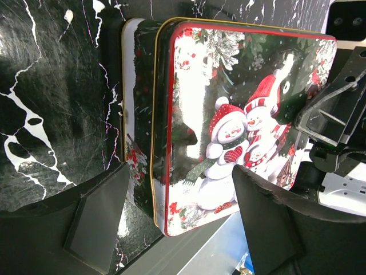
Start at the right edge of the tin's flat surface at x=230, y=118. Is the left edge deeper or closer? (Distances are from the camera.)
Closer.
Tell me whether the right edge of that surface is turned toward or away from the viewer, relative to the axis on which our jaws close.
Away.
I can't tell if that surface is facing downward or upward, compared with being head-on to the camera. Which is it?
Down.
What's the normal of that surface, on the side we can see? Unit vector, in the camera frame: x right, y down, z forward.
(0.49, 0.40, -0.77)
